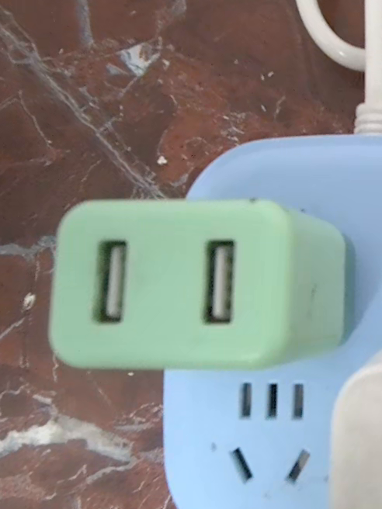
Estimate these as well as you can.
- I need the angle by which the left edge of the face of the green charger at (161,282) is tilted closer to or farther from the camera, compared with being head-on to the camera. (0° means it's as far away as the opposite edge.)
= Farther by 31°.
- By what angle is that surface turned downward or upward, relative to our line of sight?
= 0°.
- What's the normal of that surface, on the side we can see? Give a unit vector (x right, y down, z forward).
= [-0.48, -0.04, -0.88]
